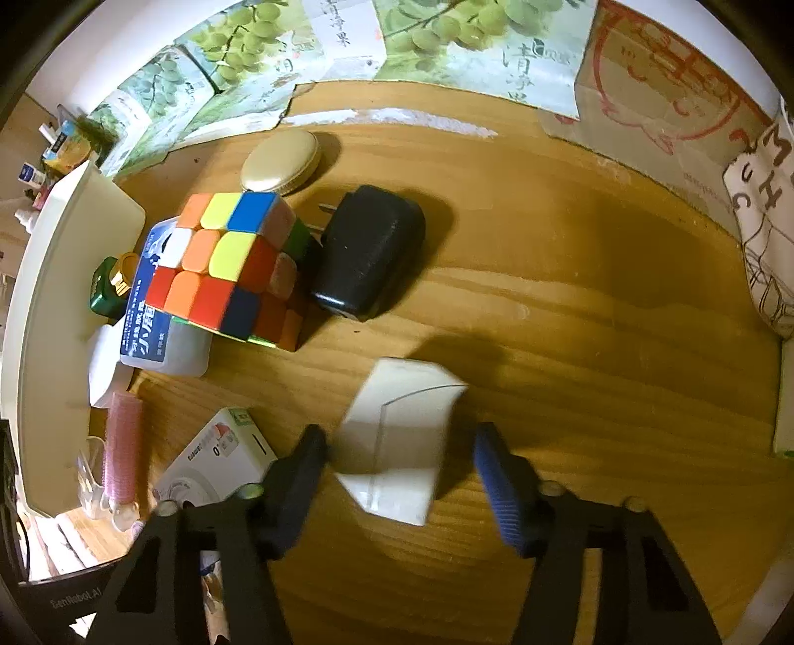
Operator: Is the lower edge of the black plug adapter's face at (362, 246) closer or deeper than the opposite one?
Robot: closer
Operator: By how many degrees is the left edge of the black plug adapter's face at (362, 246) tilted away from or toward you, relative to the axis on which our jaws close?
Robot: away by 5 degrees
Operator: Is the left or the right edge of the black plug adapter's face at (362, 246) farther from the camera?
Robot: left
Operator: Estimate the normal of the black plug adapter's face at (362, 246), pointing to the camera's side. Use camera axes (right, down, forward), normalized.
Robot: (-0.09, -0.18, -0.98)
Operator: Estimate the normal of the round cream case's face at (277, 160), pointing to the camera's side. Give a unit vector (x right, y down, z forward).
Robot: (-0.15, -0.20, -0.97)
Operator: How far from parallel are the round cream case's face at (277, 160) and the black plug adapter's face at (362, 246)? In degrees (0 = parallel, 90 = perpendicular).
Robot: 3 degrees
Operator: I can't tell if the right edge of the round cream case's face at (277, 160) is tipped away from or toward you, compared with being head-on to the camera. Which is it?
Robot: toward
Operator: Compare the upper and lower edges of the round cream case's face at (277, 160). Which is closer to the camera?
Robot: lower
